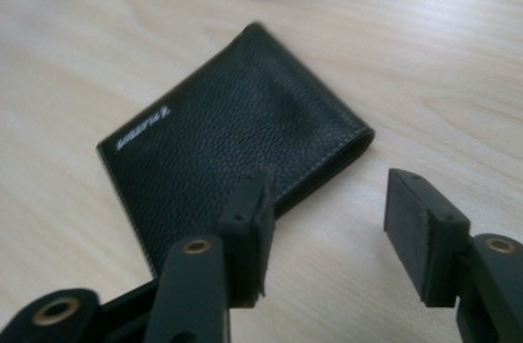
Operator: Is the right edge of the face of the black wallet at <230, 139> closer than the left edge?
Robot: yes
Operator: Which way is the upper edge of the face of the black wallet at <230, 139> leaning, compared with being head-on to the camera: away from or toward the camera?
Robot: away
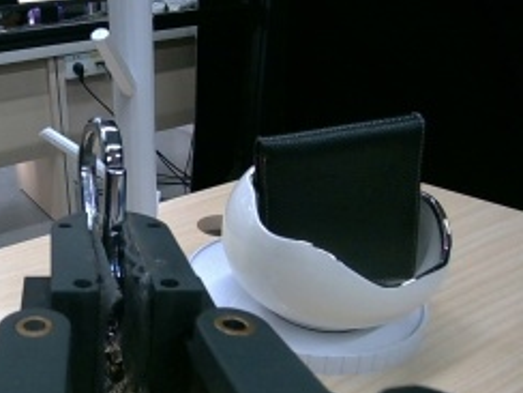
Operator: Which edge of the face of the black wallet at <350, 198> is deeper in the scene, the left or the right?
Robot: right
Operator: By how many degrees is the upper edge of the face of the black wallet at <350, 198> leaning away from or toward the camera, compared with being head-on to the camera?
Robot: toward by 17 degrees
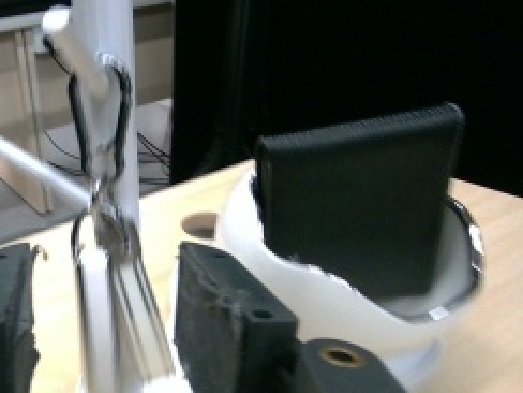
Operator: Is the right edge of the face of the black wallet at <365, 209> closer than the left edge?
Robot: no
